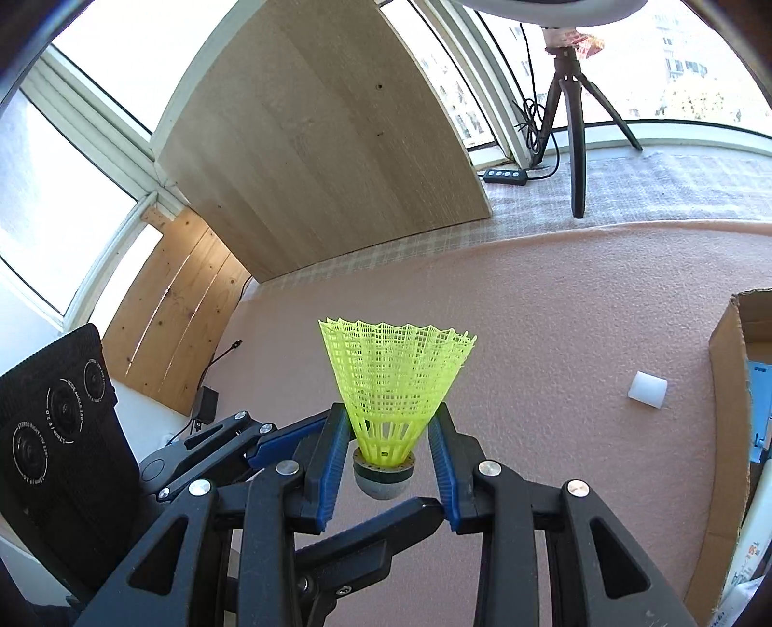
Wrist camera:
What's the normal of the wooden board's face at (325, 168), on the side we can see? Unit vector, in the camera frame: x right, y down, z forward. [-0.36, 0.73, -0.58]
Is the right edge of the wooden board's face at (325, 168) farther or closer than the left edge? closer
